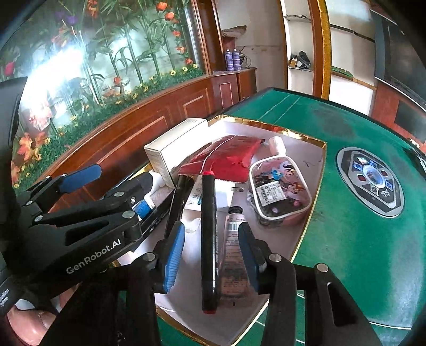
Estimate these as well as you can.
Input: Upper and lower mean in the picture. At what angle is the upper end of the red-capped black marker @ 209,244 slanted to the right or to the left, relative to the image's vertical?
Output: left by 1°
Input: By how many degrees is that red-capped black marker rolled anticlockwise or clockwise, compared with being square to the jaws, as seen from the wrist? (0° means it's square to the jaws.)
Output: anticlockwise by 1°
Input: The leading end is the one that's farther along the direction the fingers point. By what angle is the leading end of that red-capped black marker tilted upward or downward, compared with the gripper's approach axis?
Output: up by 49°
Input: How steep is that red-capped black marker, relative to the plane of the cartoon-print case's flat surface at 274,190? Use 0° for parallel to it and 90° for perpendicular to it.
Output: 15°
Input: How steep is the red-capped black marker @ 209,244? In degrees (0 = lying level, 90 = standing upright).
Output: 17°
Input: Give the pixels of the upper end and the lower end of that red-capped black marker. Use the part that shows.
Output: 208,173 and 210,313
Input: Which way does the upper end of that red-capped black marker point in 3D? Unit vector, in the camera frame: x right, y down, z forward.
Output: x=-0.02, y=-0.86, z=0.51
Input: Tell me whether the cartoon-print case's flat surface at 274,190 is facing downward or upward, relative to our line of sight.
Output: up
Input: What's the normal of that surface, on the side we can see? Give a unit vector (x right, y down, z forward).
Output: x=-0.32, y=-0.69, z=-0.66
